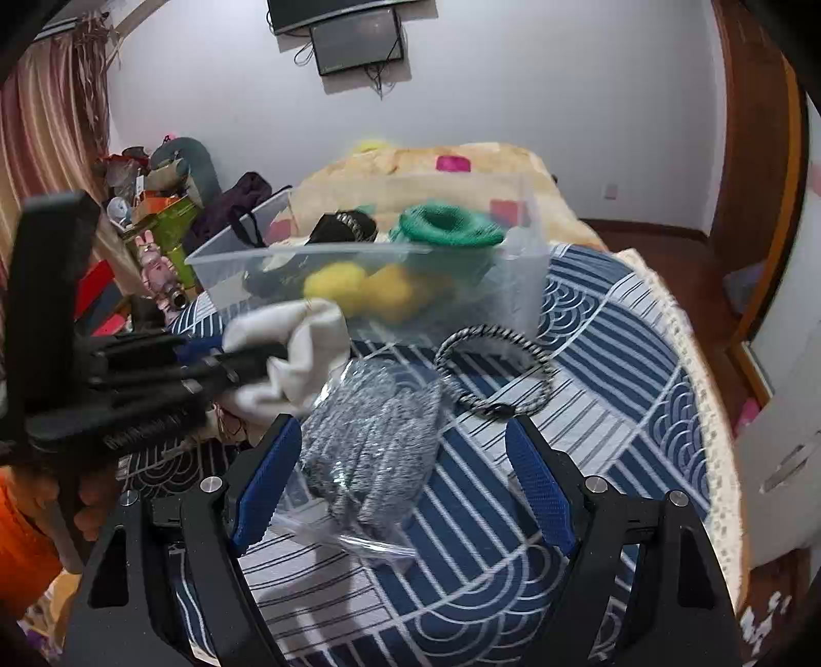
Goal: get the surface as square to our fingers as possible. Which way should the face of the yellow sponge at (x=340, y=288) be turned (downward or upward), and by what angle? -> Turn it 36° up.
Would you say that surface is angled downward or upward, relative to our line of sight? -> Down.
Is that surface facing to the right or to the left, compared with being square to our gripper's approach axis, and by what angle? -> 18° left.
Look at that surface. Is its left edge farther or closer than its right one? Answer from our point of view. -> Farther.
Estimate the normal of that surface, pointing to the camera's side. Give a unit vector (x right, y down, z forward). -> (-0.24, 0.73, -0.64)
